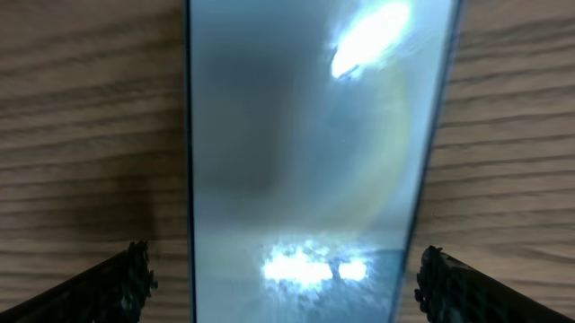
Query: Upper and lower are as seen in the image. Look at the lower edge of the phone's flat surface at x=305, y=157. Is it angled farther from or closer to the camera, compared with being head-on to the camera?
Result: farther
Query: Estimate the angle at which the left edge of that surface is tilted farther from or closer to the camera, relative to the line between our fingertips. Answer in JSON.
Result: {"direction": "closer", "degrees": 2}
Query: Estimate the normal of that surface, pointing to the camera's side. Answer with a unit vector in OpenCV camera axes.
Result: (0.04, 0.29, -0.96)
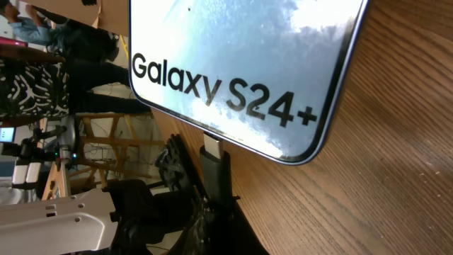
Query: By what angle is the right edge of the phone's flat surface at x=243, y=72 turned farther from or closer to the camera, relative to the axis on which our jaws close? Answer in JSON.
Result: {"direction": "closer", "degrees": 32}
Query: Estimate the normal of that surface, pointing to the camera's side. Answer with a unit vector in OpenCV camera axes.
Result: (-0.53, 0.18, -0.83)
